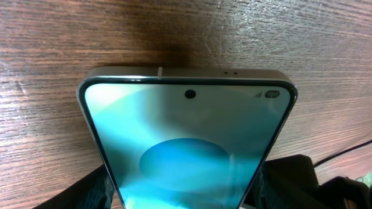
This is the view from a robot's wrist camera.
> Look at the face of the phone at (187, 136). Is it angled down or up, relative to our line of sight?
Down.
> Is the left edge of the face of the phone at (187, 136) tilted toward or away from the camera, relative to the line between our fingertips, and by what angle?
3 degrees toward.
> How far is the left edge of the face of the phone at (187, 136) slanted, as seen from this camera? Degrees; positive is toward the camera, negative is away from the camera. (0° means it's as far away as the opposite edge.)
4
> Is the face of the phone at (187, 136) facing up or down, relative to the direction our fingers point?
Down.
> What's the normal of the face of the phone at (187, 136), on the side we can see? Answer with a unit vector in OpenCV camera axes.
[0.04, 0.59, -0.81]
